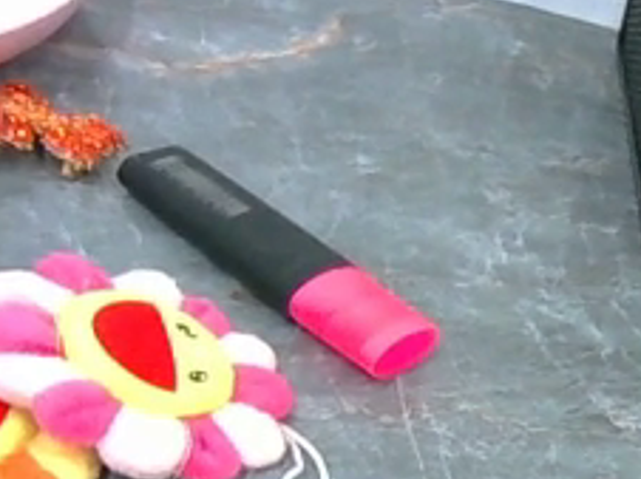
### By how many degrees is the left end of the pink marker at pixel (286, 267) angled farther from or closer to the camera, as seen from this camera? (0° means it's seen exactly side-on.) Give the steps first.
Ends: left (129, 154); right (421, 365)
Axis, right to left (right, down, forward): x=-0.64, y=-0.47, z=0.61
Result: 38 deg farther from the camera

